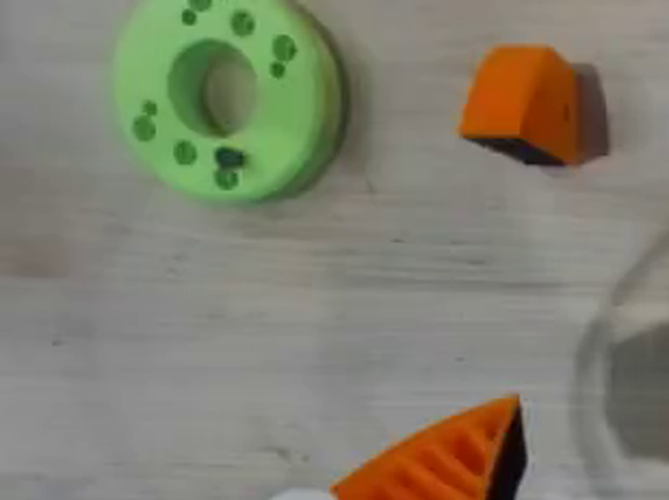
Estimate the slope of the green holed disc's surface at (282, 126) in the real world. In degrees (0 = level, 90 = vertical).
0°.
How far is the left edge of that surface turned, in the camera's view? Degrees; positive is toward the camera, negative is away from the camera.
-30
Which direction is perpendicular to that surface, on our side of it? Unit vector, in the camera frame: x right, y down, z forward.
(-0.46, 0.01, -0.89)
